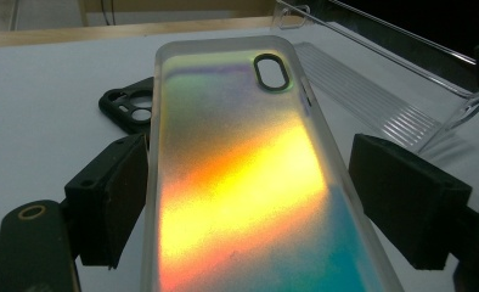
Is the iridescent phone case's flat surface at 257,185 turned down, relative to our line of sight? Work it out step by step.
Normal (right, down, forward): x=0.05, y=-0.50, z=-0.87
Result: nope
